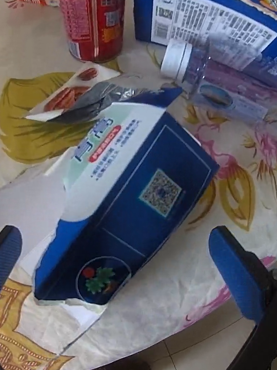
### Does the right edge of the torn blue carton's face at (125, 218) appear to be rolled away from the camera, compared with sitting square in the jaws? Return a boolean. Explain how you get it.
Normal (right, down, forward): [0.41, -0.04, -0.91]
Line between the fingertips: [0.99, 0.00, 0.12]
Result: true

